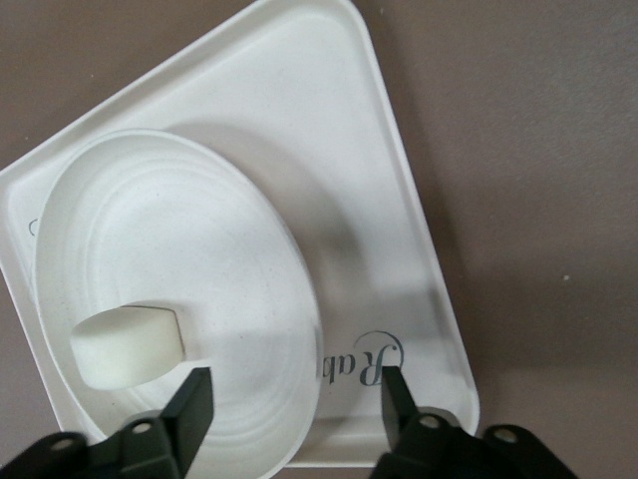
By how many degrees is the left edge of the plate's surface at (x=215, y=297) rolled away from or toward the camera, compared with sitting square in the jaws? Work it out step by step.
Normal (right, down, forward): [-0.37, 0.19, -0.91]
Line between the fingertips: [1.00, -0.01, 0.00]
Result: 22° away from the camera

